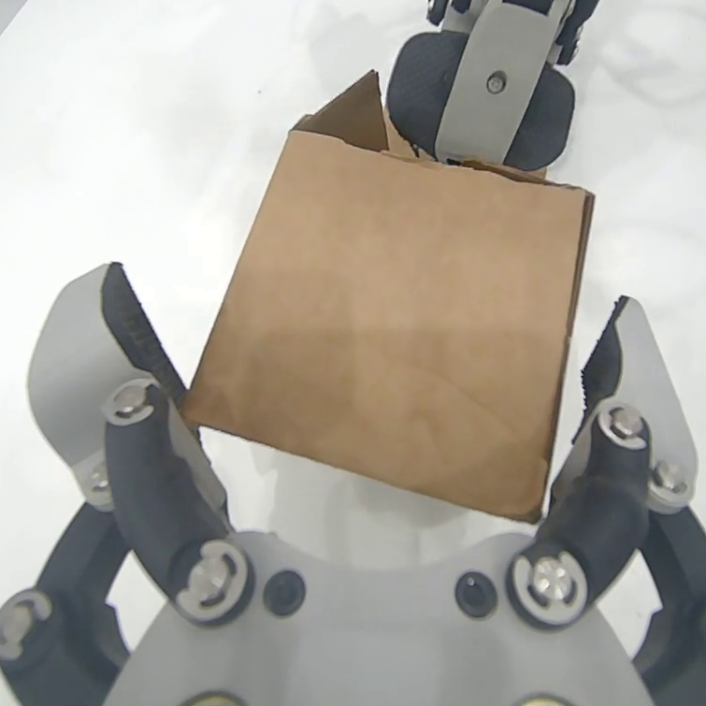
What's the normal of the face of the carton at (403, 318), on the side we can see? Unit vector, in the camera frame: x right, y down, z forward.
x=-0.17, y=-0.17, z=-0.97
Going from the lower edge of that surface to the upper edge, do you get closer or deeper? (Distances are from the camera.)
deeper
